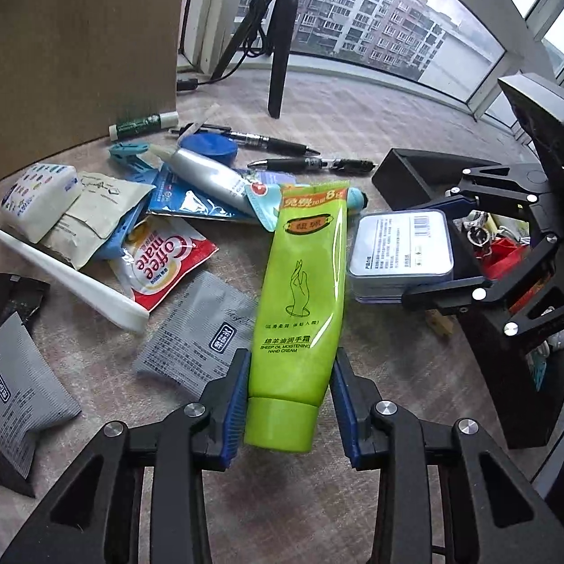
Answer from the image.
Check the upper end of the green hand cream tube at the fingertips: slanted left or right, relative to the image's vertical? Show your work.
Ends: upper (319, 177); lower (278, 450)
Result: right
